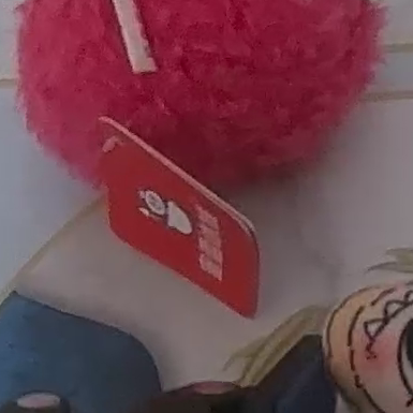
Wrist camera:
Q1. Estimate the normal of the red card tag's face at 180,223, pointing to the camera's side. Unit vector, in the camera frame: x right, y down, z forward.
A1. [-0.59, 0.66, -0.47]

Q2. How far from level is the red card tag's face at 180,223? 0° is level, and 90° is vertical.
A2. 82 deg

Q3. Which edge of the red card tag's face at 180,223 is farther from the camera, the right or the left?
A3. Left

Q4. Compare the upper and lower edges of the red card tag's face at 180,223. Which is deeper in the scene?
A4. Lower

